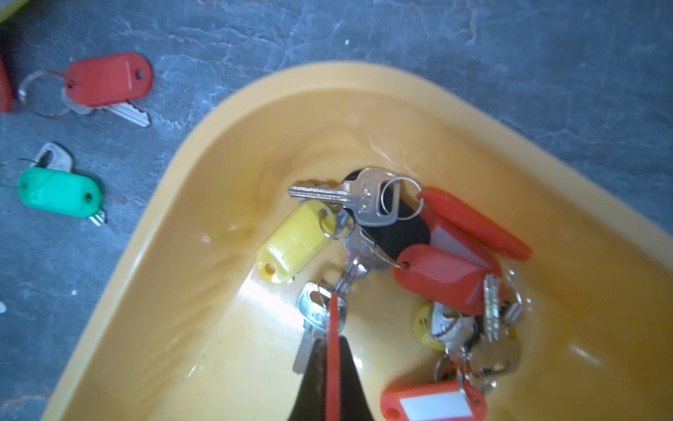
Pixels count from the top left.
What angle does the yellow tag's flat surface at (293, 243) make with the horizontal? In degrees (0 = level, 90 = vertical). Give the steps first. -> Normal (right, down, forward): x=-0.02, y=0.10, z=-0.99
Up: x=-0.07, y=0.07, z=-1.00
Result: 4 degrees.
